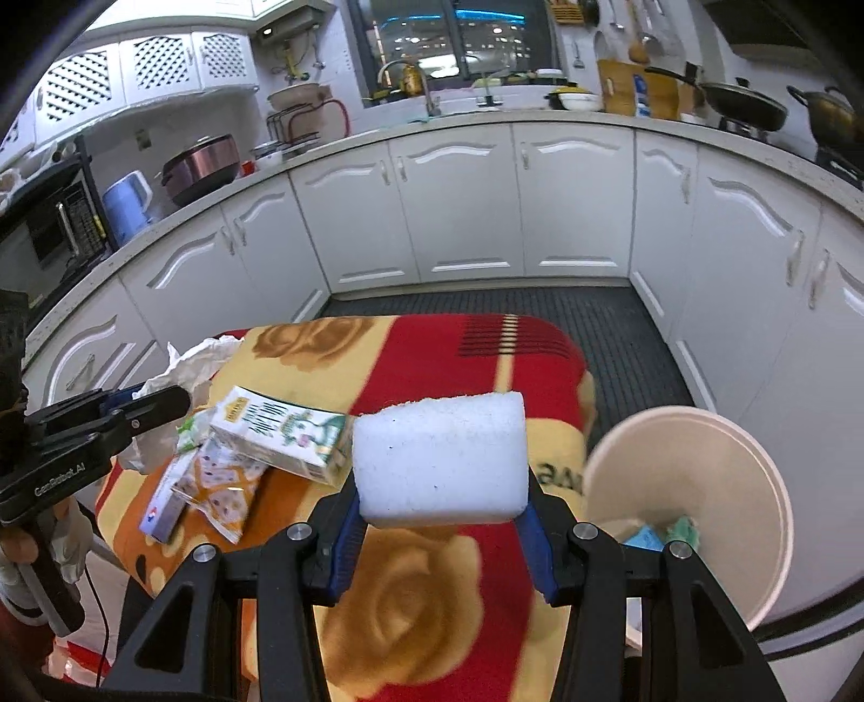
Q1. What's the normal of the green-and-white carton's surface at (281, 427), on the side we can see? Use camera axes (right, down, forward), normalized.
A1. [0.02, -0.74, -0.68]

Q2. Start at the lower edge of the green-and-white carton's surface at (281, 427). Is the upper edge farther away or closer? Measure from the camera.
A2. farther away

